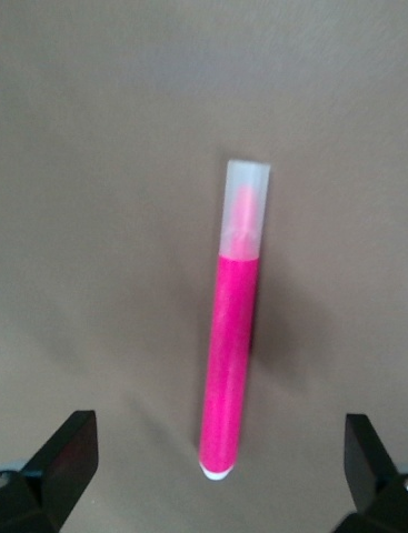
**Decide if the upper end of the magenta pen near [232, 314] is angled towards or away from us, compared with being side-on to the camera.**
Towards

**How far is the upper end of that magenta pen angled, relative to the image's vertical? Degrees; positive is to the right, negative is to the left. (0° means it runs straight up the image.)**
6

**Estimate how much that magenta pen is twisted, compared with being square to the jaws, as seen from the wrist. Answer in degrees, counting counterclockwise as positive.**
-7

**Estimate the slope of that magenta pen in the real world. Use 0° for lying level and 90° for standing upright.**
2°

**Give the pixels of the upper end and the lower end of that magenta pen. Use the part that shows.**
[248, 161] and [216, 479]

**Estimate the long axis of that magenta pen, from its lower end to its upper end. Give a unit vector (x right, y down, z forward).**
[0.08, -0.98, -0.19]

